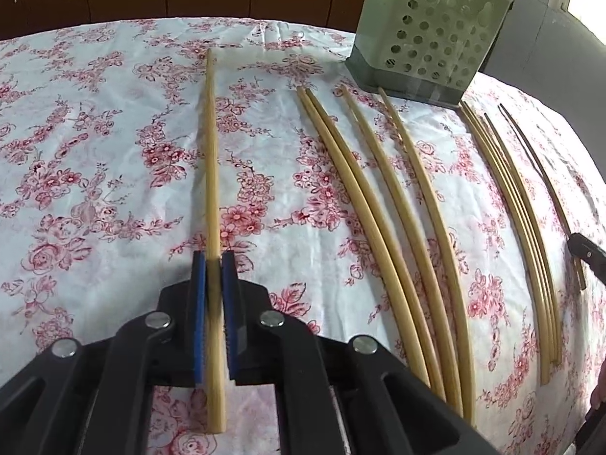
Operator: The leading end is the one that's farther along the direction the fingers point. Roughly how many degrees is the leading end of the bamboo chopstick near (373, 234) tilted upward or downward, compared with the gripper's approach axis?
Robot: 38 deg up
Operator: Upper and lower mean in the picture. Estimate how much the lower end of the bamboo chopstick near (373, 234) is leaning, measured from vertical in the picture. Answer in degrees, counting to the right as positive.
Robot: 22
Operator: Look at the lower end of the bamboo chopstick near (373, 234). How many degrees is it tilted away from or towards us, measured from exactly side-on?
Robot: 25 deg towards
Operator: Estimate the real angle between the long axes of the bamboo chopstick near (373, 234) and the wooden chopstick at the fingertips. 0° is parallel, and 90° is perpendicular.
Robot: 7 deg
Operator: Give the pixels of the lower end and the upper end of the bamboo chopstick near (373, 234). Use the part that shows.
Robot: (421, 388) and (298, 87)
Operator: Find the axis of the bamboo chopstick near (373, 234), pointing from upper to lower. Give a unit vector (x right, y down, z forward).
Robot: [0.29, 0.86, -0.42]
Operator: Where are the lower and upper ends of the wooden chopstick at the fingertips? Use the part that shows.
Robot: (217, 433) and (209, 48)
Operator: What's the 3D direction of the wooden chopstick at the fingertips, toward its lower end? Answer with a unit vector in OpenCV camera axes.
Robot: [0.18, 0.86, -0.48]
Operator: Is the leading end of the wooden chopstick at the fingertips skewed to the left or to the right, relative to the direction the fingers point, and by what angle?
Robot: 1 deg left
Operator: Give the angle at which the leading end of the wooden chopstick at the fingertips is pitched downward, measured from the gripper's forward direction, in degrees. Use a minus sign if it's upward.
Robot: -37
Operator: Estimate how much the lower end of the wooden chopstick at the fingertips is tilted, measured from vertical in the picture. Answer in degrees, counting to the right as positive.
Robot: 1
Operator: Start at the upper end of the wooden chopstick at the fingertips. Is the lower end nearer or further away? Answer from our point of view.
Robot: Nearer
